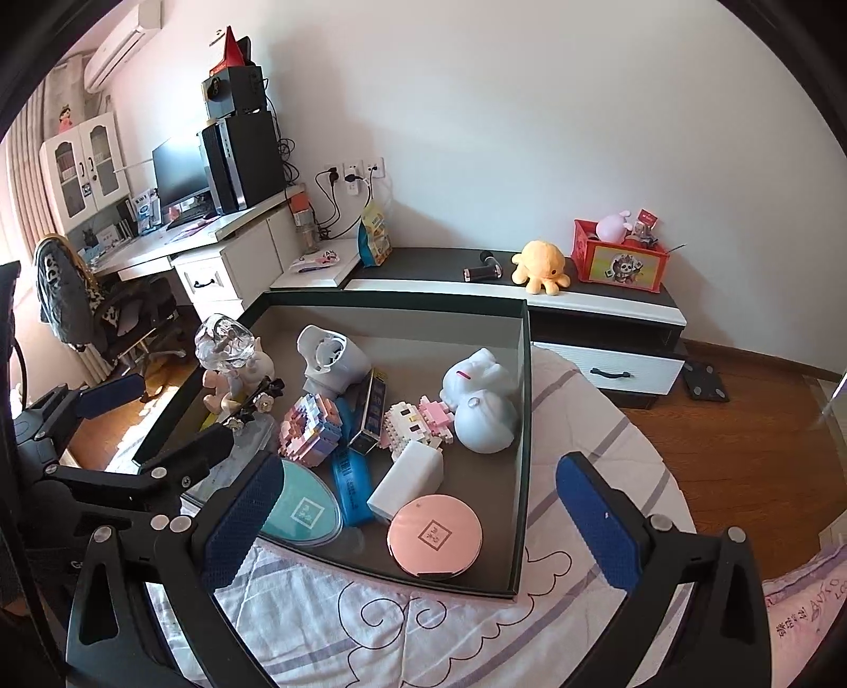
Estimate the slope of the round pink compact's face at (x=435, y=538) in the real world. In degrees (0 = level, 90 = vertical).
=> 1 degree
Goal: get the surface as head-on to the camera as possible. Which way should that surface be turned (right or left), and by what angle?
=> Turn it 2 degrees right
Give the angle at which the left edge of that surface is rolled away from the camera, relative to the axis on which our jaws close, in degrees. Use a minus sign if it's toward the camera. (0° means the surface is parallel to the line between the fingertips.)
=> 5
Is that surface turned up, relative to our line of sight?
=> Yes
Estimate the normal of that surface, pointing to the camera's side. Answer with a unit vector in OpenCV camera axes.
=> (-0.07, -0.75, -0.66)
